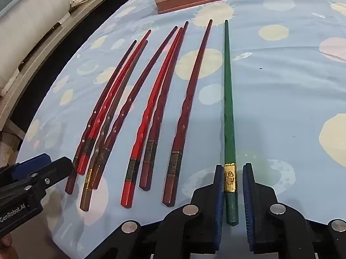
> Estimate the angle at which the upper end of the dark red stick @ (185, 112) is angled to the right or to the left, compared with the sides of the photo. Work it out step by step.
Ends: upper (211, 19); lower (167, 206)
Result: 13 degrees right.
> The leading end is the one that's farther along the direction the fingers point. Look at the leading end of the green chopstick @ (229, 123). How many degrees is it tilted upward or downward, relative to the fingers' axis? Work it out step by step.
Ends: upper (226, 20); lower (232, 226)
Axis, lower to upper (right, down, forward): (0.13, -0.84, 0.53)
Fingers: (0.29, -0.29, 0.91)
Result: 40 degrees up.
